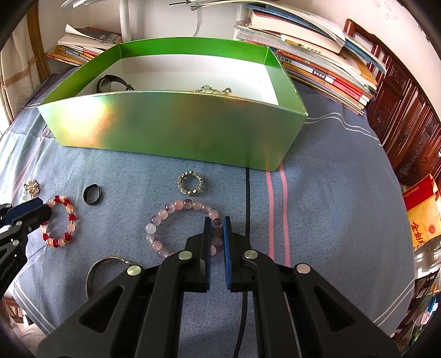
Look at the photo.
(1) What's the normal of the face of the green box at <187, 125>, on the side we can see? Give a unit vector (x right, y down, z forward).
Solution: x=-0.09, y=0.85, z=-0.52
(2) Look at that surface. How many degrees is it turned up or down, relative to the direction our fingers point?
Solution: 44° down
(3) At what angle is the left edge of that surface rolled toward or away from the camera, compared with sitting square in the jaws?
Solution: 6° away
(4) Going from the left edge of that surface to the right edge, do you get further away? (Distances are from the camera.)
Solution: no
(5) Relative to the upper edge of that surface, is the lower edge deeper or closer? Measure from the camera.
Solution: deeper
